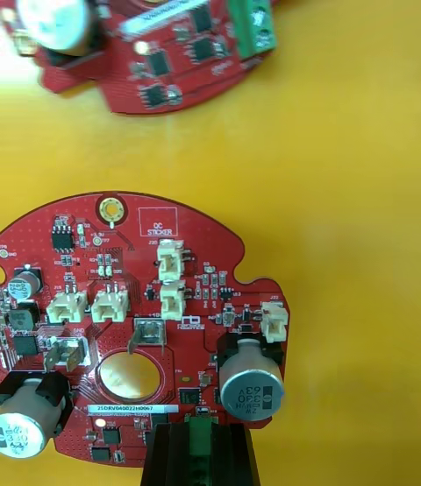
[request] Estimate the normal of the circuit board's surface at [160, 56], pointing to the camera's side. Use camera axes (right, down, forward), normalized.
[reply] [0.07, 0.38, -0.92]
